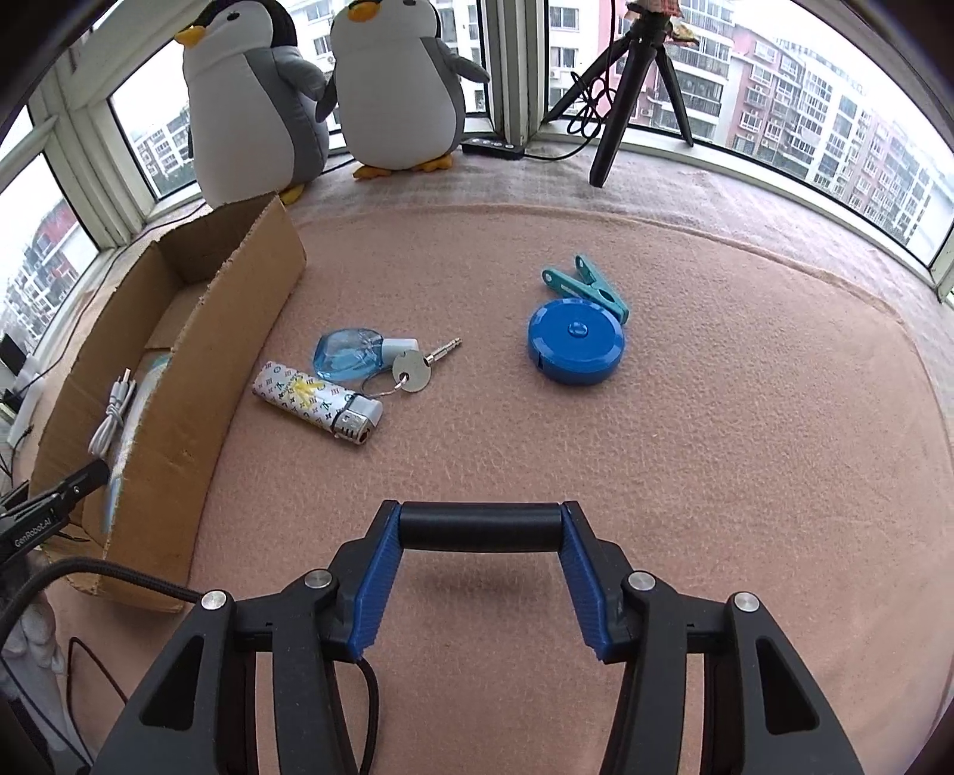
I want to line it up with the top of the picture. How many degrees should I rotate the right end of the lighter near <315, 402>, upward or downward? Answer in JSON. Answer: {"turn": "up", "degrees": 25}
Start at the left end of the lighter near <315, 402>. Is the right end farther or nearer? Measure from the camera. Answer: nearer
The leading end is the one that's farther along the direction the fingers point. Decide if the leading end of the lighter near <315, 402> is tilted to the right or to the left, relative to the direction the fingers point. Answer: left
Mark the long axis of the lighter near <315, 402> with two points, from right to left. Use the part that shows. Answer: <376, 429> and <256, 374>
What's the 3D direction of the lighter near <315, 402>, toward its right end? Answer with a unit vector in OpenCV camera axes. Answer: [0.91, 0.32, -0.26]
